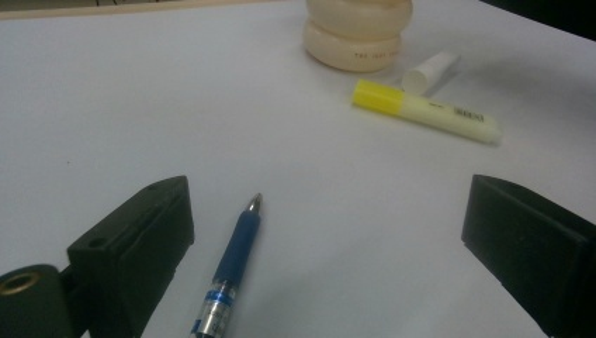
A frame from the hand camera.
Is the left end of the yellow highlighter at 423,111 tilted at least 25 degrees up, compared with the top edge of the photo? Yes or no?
no
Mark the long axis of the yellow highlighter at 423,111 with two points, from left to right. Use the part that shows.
354,91 and 502,134
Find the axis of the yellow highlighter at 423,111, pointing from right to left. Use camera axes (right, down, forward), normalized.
x=-0.93, y=-0.32, z=0.17
